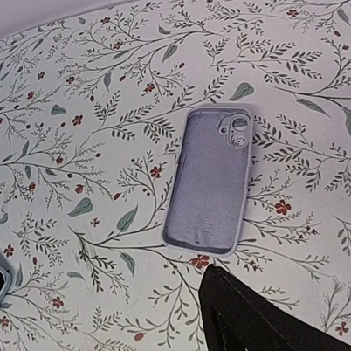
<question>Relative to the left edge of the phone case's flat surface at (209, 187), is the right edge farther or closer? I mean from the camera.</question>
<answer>Closer.</answer>
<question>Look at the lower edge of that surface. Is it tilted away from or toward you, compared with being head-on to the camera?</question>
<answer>Toward me.</answer>
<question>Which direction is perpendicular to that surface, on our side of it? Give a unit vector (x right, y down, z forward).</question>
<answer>[-0.25, -0.33, -0.91]</answer>
